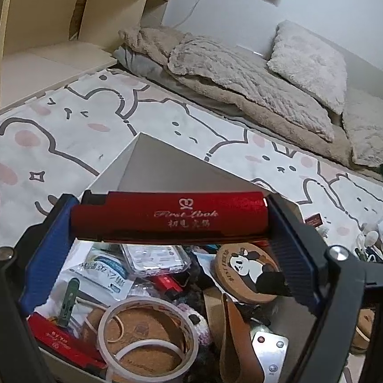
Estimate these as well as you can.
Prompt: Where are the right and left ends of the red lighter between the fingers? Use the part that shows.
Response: 268,217 and 71,213

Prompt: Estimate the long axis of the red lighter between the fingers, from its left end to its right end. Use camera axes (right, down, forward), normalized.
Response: (1.00, 0.01, 0.05)

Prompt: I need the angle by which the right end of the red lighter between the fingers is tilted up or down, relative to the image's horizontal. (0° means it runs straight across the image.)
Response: Down by 1 degree.

